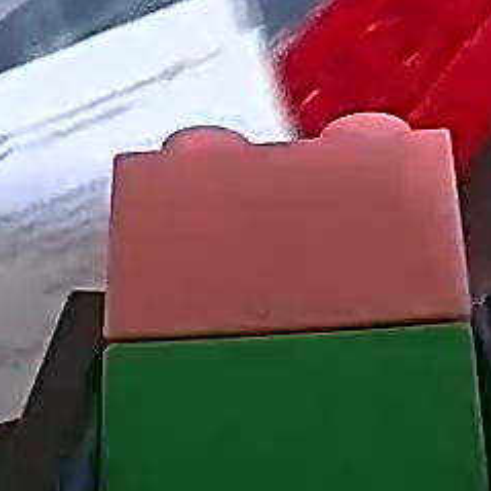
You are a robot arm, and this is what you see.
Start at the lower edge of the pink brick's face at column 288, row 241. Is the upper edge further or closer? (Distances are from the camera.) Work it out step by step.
Normal (right, down, forward): x=-0.15, y=-0.52, z=-0.84
Result: further

